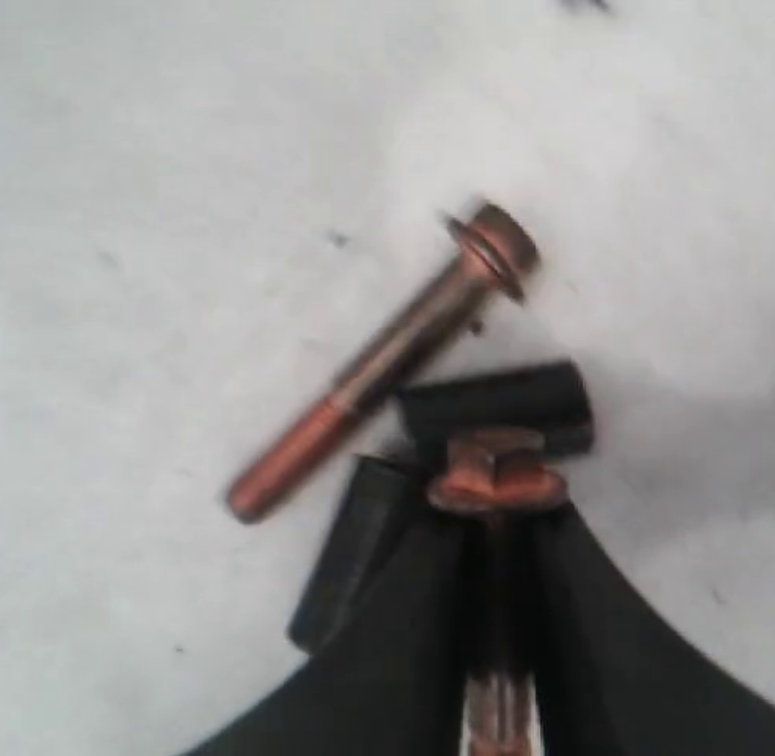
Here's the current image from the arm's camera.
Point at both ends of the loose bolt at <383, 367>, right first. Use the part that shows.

<522, 228> and <233, 515>

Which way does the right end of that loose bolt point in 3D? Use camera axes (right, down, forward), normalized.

(0.70, -0.71, -0.03)

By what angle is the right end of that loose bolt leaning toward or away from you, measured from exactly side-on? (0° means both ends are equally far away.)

toward by 1°

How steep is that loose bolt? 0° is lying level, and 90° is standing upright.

4°

